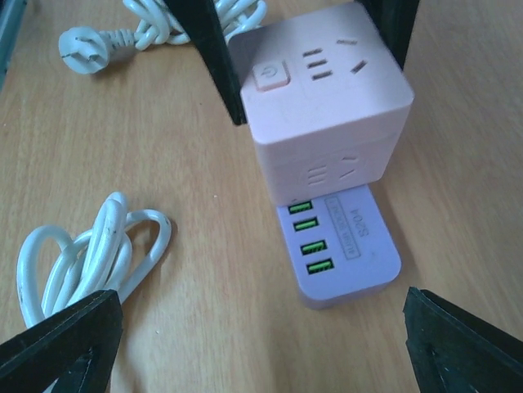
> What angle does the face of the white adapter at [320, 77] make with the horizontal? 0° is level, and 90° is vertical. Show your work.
Normal (right, down, forward): [-0.13, -0.40, -0.91]
Up: [-0.09, -0.43, -0.90]
Result: 3°
